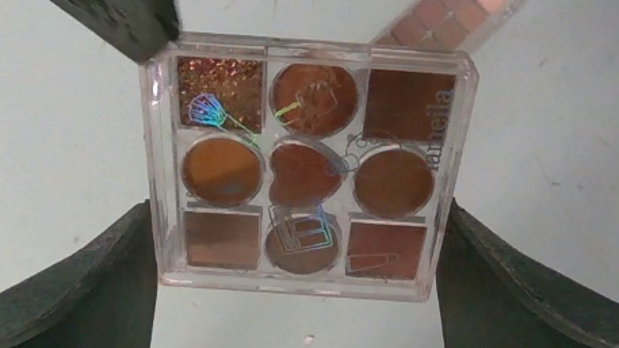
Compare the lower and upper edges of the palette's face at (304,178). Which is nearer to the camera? upper
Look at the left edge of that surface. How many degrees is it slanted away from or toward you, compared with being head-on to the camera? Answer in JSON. {"direction": "away", "degrees": 2}
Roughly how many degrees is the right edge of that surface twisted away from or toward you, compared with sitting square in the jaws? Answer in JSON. {"direction": "toward", "degrees": 2}
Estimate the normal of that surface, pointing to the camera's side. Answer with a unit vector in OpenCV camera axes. (-0.03, 0.49, -0.87)
